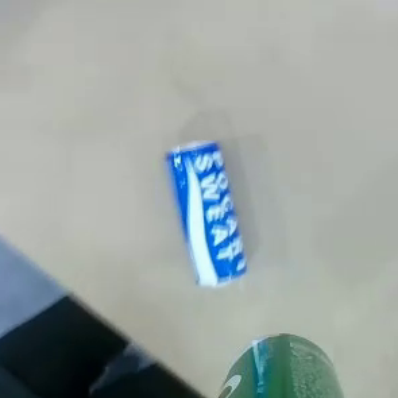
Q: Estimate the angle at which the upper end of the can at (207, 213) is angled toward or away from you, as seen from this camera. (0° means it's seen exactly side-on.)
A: 6 degrees toward
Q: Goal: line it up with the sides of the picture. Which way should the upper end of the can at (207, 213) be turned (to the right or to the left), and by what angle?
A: turn it 12 degrees right
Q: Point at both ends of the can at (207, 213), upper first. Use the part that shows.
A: (192, 143) and (222, 284)
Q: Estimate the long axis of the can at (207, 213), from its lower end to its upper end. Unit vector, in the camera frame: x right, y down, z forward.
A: [-0.21, -0.98, -0.07]
